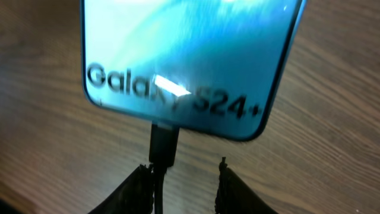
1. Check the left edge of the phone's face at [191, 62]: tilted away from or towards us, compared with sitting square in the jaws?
Away
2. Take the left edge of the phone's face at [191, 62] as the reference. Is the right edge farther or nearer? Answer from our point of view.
Nearer
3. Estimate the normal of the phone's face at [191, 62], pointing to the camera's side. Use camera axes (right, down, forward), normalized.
x=-0.18, y=0.24, z=-0.95
